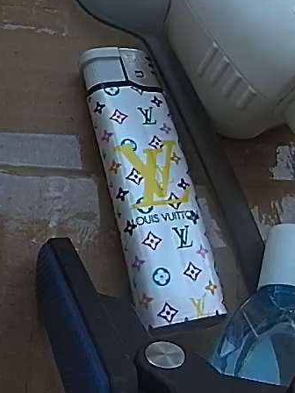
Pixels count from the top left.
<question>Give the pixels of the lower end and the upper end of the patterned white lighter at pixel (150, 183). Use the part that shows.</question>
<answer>(181, 326) and (110, 43)</answer>
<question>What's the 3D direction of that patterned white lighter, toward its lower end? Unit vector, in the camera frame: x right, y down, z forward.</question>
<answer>[0.23, 0.89, -0.39]</answer>
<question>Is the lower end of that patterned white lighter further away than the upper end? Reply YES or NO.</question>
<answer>NO</answer>
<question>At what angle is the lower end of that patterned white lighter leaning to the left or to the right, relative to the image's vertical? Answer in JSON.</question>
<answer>{"direction": "right", "degrees": 14}</answer>
